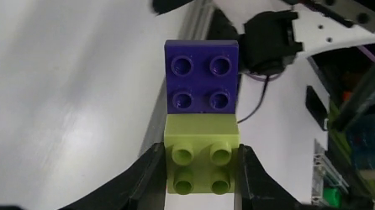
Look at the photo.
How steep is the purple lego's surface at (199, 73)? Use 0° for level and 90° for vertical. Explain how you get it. Normal (right, down, forward): x=-0.01, y=0.33, z=-0.94
Up: x=0.76, y=-0.17, z=-0.63
Result: 58°
